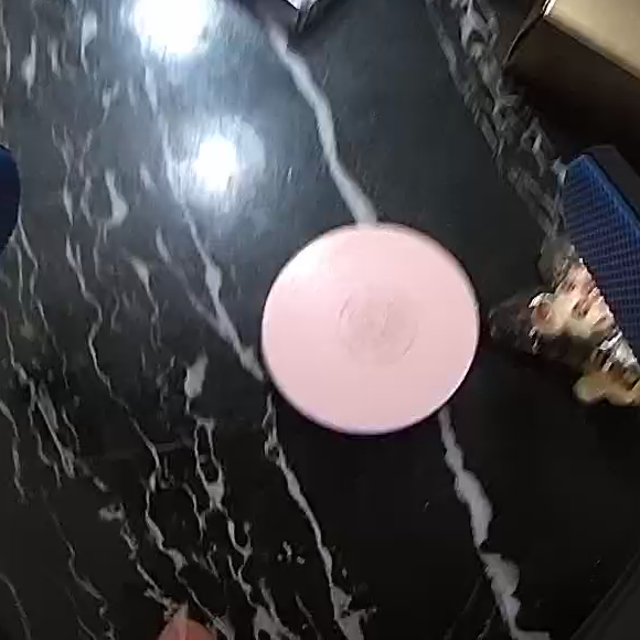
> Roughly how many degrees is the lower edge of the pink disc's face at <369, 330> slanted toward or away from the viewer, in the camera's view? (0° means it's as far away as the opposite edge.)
2° toward.
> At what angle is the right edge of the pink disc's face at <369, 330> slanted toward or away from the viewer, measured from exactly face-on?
11° away.
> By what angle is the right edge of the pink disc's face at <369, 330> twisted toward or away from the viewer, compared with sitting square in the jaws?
4° away.
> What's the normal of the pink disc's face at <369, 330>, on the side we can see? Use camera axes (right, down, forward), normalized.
x=0.13, y=-0.05, z=-0.99
